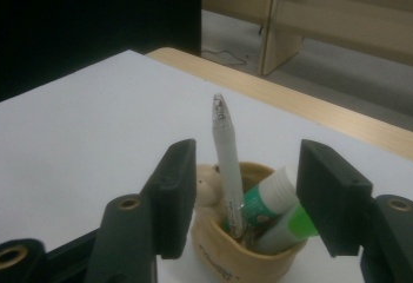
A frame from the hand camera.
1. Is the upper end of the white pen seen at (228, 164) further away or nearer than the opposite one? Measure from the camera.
nearer
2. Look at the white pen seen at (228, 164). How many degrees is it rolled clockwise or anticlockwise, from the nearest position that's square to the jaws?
anticlockwise by 8 degrees
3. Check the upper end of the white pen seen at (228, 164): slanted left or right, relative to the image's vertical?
left
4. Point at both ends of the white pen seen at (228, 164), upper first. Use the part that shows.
(218, 94) and (239, 237)
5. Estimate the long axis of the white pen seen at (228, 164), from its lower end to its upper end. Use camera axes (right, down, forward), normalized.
x=-0.16, y=-0.87, z=-0.47
